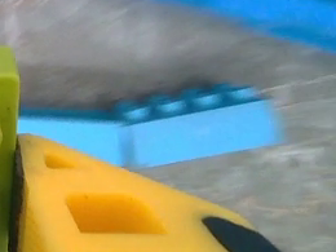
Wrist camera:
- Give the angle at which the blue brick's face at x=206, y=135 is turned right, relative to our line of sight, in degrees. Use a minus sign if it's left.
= 25
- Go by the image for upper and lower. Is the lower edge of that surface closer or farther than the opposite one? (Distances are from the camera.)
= Farther
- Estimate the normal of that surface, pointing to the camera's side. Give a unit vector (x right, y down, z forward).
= (0.36, 0.16, -0.92)
